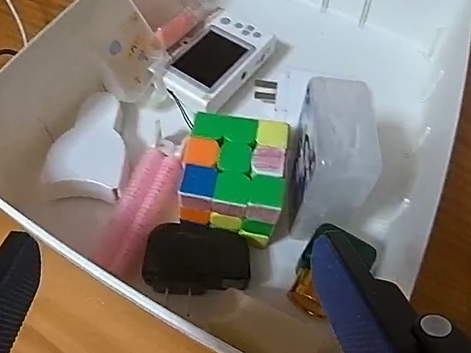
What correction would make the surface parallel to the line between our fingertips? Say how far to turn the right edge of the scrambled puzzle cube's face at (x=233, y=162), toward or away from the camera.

Turn it away from the camera by 7°

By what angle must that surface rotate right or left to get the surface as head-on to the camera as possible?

Turn it left by 1°

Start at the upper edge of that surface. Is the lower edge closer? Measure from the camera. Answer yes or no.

Yes

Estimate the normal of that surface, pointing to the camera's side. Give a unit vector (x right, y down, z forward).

x=0.02, y=-0.48, z=-0.87

